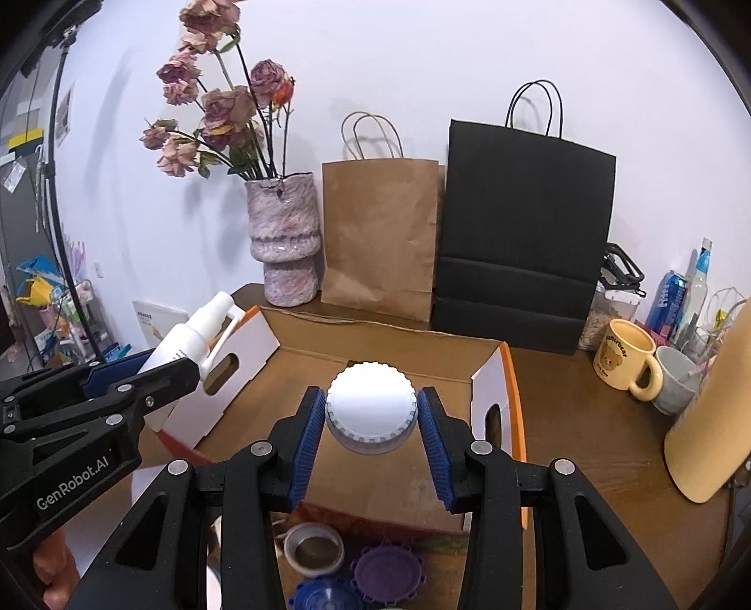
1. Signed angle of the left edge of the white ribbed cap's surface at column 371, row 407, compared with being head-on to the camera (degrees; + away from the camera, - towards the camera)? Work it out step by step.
Normal (right, down, forward): [0.01, -0.62, -0.78]
Result: 0
